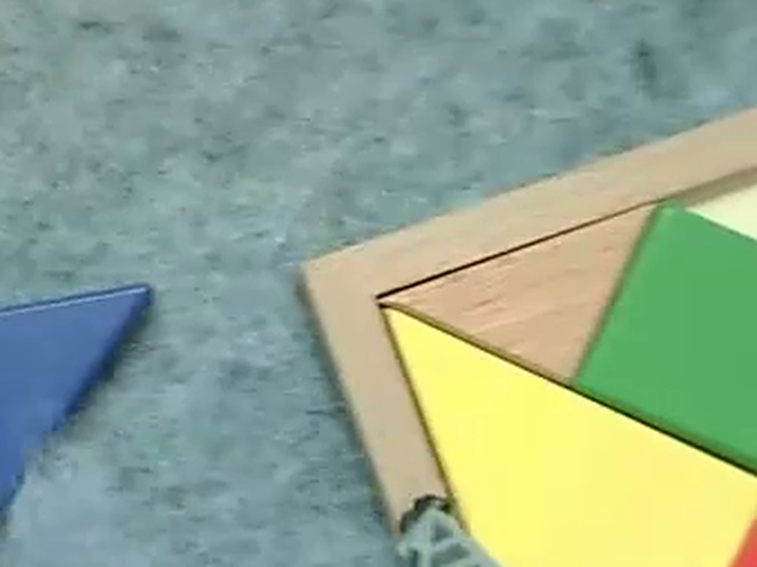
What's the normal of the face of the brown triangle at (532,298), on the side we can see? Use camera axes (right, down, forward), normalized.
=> [0.17, -0.10, -0.98]
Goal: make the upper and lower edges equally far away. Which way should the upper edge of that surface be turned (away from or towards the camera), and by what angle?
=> turn it 5 degrees towards the camera
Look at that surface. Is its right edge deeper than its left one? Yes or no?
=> yes
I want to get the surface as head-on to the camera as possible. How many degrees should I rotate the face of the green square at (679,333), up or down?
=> turn it 2 degrees down
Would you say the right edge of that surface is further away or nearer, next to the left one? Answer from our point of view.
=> further away
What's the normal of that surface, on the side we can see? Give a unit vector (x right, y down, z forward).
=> [0.14, -0.09, -0.99]
